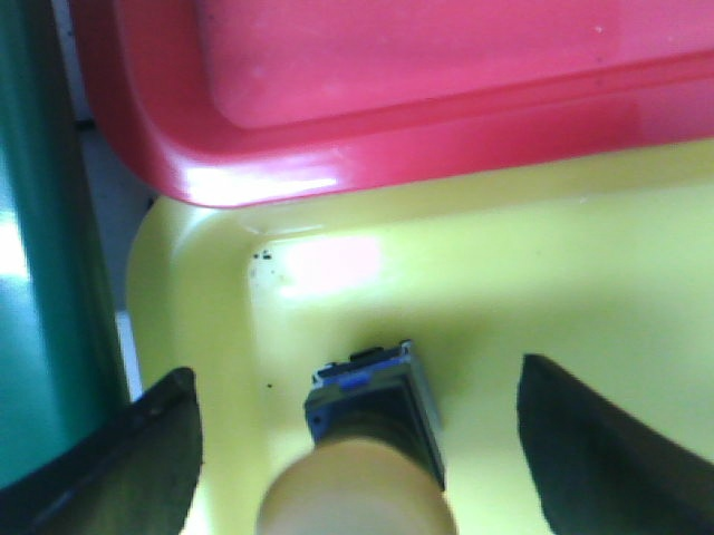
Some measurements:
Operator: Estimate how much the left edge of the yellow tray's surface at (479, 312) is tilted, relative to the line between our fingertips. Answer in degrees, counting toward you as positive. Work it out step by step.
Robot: Normal (right, down, forward): (-0.10, 0.14, -0.99)
Line between the fingertips: (1.00, -0.02, -0.01)
Result: -6
